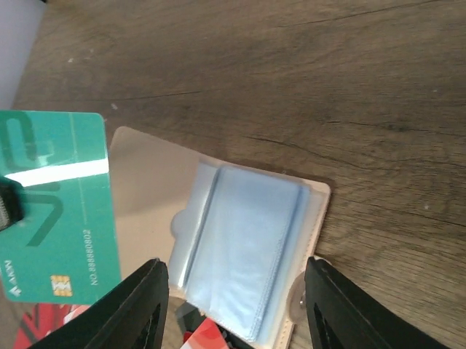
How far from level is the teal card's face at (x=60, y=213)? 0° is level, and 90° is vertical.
45°
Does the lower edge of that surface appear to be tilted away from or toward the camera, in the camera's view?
away
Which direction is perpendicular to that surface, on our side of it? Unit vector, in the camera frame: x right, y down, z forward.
[-0.01, 0.29, -0.96]
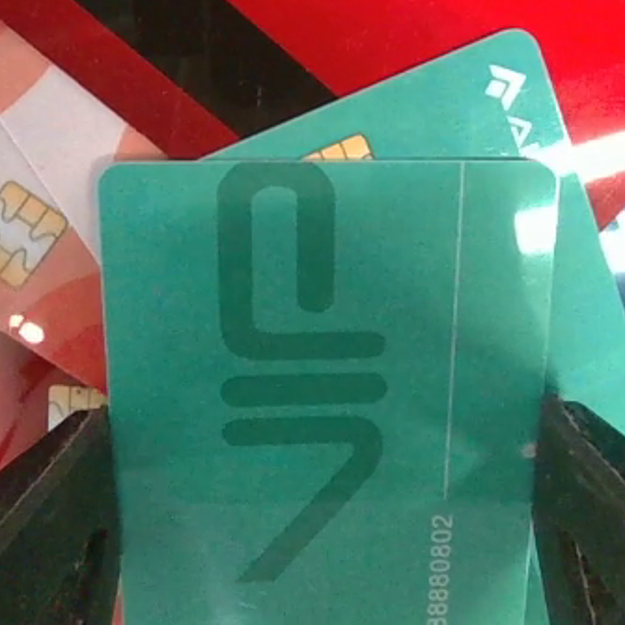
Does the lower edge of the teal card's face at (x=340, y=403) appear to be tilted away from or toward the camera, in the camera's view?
away
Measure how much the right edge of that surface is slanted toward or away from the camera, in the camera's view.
away by 2°
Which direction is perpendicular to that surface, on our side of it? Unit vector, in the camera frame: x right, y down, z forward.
[0.00, 0.35, -0.94]
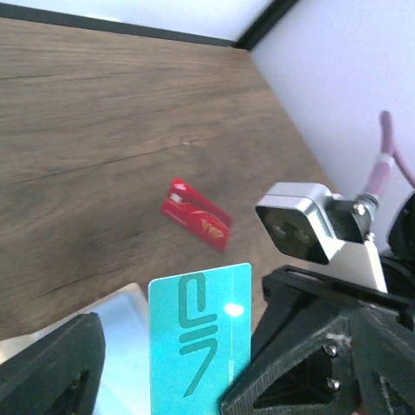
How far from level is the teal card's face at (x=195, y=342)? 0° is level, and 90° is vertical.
35°
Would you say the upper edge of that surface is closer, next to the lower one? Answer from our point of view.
yes
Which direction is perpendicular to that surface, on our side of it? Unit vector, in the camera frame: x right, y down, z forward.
[0.49, 0.11, -0.87]
